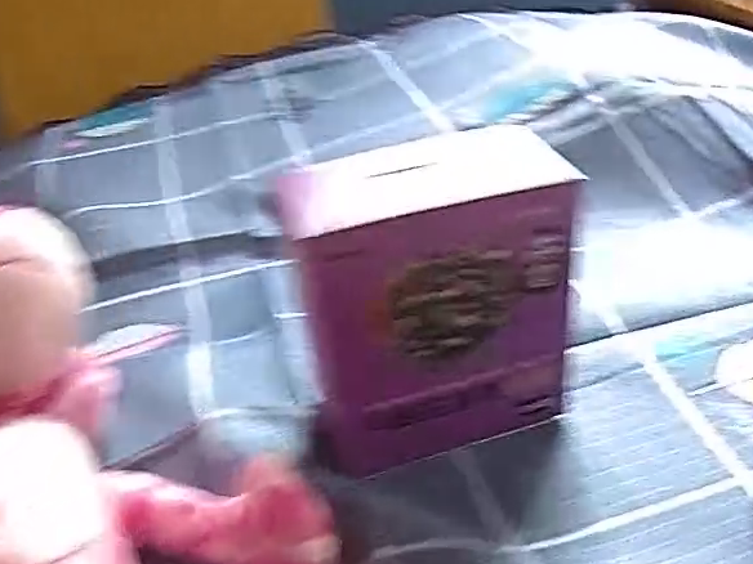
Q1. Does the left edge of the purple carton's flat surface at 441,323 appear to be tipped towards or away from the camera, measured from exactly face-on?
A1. Towards

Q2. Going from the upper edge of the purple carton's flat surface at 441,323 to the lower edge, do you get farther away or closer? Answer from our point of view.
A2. Farther away

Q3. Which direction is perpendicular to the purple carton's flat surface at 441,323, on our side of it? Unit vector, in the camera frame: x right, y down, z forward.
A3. (0.28, 0.48, -0.83)

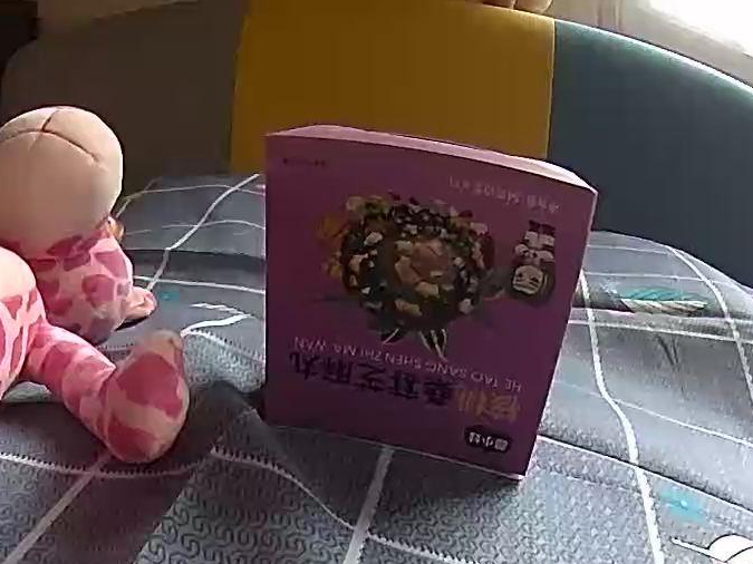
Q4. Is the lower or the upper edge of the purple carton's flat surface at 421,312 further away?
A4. Lower

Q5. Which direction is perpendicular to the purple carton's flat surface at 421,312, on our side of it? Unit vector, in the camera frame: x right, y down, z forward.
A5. (-0.14, 0.26, -0.96)

